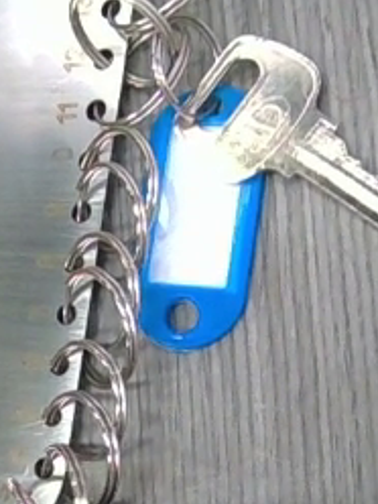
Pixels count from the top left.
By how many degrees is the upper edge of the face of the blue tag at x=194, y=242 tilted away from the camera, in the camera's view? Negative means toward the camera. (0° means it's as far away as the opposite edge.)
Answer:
18
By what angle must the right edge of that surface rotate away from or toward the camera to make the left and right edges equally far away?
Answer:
turn it away from the camera by 15 degrees
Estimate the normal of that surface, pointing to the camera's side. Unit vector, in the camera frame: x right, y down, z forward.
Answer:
[-0.25, -0.29, -0.92]
